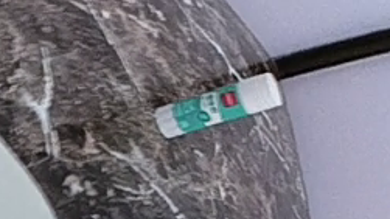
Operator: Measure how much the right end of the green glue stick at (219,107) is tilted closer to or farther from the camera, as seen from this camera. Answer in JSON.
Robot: {"direction": "closer", "degrees": 15}
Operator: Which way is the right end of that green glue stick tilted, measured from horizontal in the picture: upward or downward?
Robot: up
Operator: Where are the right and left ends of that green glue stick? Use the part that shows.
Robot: (280,89) and (158,126)
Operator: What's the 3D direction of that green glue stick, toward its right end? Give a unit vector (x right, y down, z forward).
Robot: x=0.90, y=-0.32, z=-0.30
